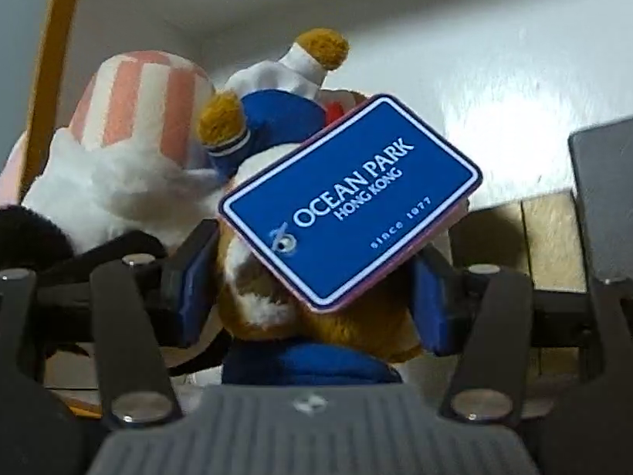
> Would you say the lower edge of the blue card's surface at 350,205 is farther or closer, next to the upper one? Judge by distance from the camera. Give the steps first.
Normal (right, down, forward): [-0.04, -0.40, -0.92]
Result: closer
